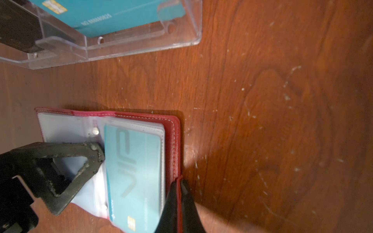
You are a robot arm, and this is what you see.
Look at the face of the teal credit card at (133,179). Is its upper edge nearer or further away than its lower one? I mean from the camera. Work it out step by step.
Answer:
Normal (right, down, forward): [-0.32, 0.12, -0.94]
Result: nearer
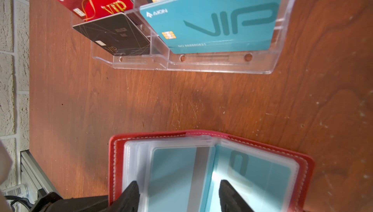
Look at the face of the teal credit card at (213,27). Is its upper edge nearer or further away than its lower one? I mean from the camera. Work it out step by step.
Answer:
Normal (right, down, forward): [-0.23, 0.96, -0.14]
Result: nearer
